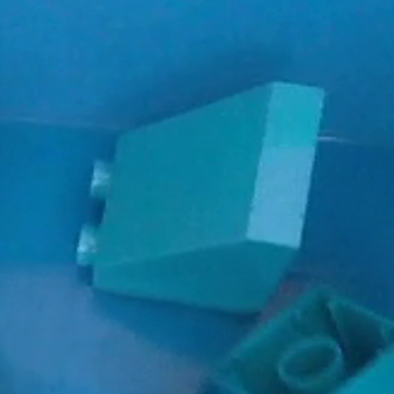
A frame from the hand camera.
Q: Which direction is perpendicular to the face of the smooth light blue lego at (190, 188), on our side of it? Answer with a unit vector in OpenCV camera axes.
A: [-0.67, -0.30, -0.68]
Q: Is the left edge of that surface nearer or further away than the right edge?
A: Further away.
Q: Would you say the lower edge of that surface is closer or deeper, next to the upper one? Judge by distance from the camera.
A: Closer.
